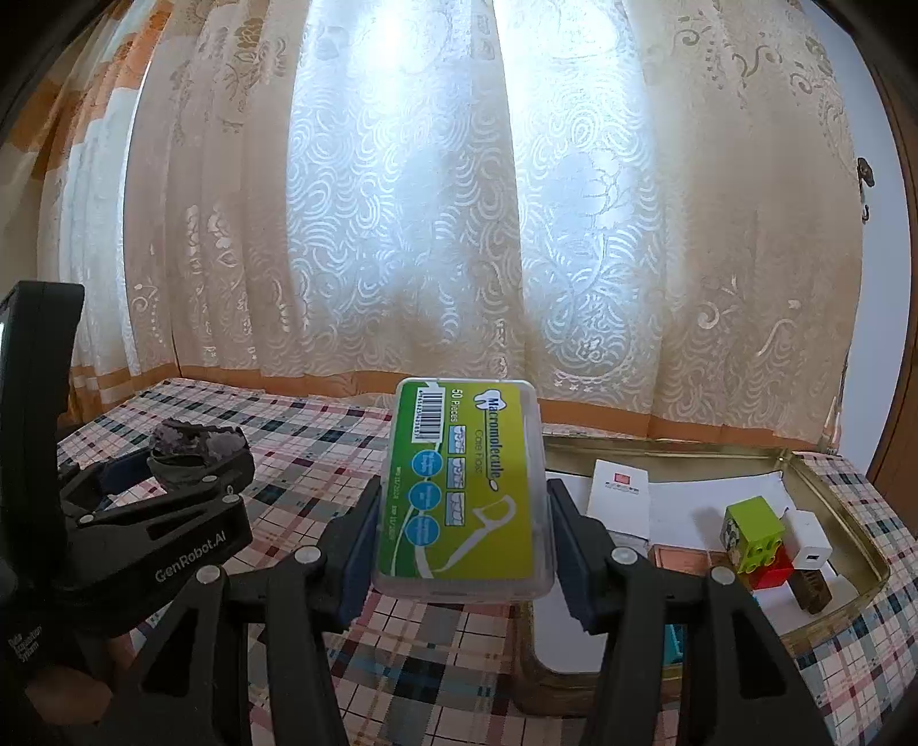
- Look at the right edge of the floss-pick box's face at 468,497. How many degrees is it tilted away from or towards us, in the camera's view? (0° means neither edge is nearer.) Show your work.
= Normal (right, down, forward): x=-0.02, y=-0.68, z=-0.73
Result: 0 degrees
